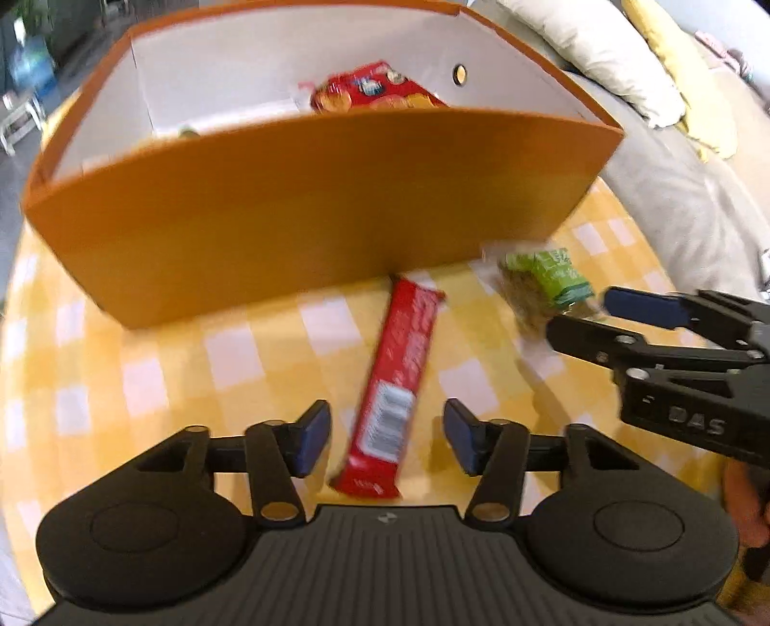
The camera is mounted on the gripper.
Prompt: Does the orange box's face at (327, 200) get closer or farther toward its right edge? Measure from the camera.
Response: farther

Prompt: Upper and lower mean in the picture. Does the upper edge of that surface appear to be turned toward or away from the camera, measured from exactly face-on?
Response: toward

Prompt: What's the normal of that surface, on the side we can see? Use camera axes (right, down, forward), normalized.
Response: x=0.31, y=0.86, z=-0.41

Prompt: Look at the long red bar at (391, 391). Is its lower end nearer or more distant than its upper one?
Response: nearer

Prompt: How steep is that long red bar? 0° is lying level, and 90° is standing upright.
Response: 0°

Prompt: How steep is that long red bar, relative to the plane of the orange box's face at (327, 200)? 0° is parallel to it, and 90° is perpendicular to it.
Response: 57°

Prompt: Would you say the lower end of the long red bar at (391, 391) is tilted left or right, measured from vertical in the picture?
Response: left

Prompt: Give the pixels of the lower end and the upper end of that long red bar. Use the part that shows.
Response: (361, 499) and (420, 282)

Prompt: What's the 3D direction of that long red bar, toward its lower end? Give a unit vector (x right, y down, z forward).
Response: x=-0.26, y=0.84, z=-0.47

